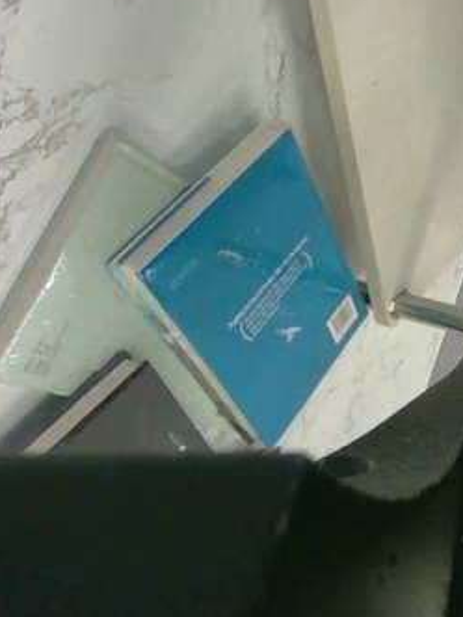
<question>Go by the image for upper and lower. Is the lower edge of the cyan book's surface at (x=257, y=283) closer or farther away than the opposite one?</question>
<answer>Farther away</answer>
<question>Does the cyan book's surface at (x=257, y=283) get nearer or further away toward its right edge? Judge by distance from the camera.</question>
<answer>Further away</answer>
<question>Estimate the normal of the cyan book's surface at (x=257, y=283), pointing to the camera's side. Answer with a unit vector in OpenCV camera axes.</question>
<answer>x=0.71, y=0.25, z=-0.66</answer>
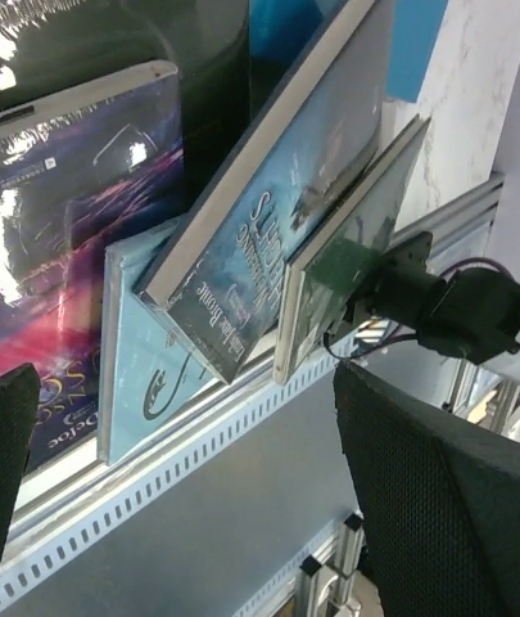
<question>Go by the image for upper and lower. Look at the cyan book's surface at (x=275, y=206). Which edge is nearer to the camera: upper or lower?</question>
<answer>The upper edge</answer>
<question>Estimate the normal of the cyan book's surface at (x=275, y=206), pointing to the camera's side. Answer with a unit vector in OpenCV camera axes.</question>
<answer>x=0.84, y=0.44, z=-0.32</answer>
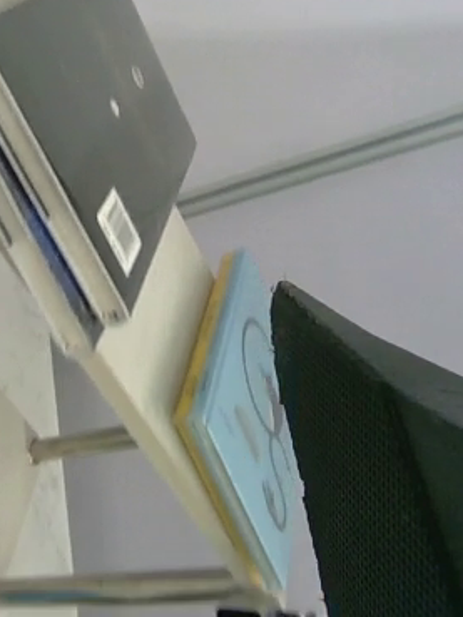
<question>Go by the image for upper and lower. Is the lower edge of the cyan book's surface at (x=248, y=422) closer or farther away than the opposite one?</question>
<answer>Closer</answer>
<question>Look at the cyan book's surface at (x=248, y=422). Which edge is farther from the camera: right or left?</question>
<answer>The right edge</answer>
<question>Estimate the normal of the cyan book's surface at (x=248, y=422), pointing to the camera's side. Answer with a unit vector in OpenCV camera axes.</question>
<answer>x=0.91, y=-0.23, z=-0.33</answer>
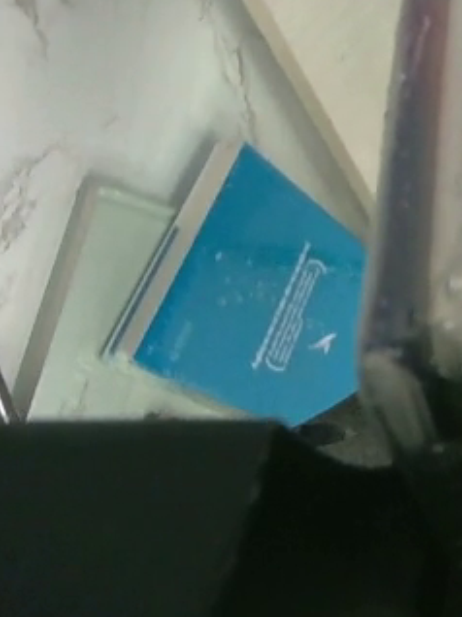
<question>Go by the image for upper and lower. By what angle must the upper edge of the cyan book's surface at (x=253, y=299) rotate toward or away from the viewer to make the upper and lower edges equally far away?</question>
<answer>Turn it 8 deg away from the viewer</answer>
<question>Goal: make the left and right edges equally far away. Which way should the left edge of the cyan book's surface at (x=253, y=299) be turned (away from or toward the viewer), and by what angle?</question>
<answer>Turn it 43 deg away from the viewer</answer>
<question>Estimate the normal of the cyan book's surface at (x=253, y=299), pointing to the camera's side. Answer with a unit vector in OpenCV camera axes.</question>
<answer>x=0.67, y=0.11, z=-0.74</answer>
